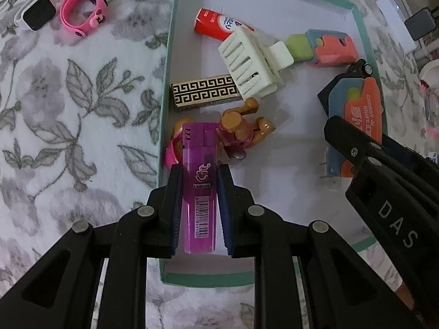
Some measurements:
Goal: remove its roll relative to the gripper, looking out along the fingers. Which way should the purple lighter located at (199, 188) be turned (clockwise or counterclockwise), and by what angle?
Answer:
0°
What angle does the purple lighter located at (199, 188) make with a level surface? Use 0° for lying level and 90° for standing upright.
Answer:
1°
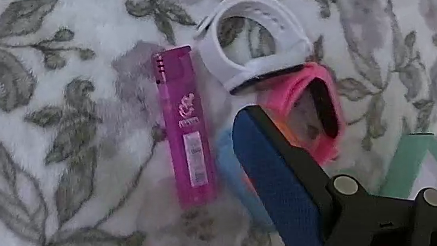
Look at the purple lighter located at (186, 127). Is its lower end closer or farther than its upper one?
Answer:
Farther
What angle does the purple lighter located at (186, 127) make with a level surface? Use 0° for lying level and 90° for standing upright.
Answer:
0°
